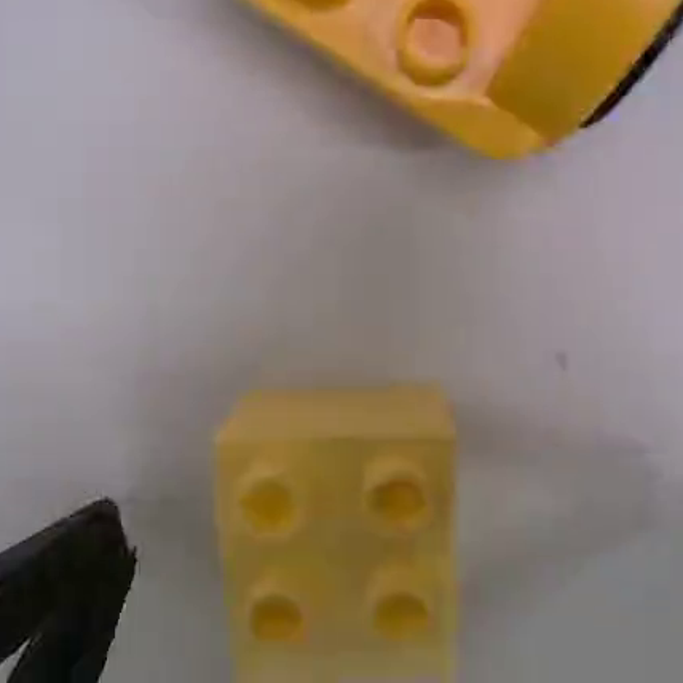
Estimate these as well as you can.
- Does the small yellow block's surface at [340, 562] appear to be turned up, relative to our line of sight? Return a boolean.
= false
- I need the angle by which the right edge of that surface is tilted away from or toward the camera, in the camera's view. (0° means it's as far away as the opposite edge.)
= toward by 5°
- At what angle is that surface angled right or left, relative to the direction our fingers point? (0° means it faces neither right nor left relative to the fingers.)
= right by 3°
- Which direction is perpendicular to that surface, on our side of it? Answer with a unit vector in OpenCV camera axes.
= [-0.09, 0.23, -0.97]
